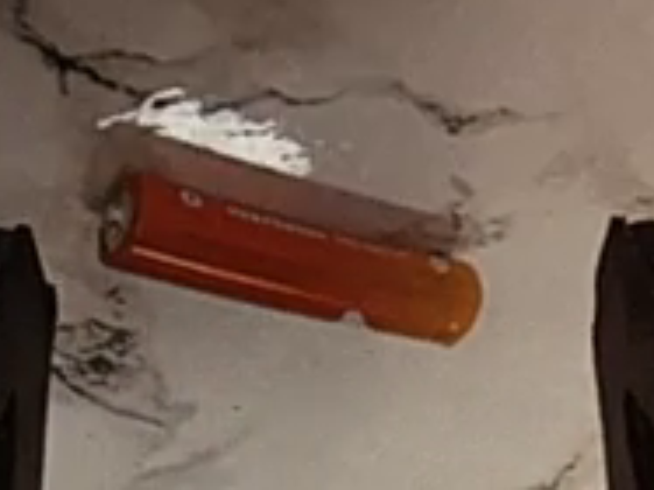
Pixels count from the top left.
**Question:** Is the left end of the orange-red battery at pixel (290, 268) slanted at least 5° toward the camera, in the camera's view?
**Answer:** yes

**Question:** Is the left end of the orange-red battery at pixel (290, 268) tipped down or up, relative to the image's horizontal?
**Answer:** up

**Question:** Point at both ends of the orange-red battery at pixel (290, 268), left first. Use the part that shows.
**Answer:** (103, 213) and (479, 313)

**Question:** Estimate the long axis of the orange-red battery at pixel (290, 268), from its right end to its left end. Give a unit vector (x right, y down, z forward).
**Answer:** [-0.85, -0.24, -0.48]

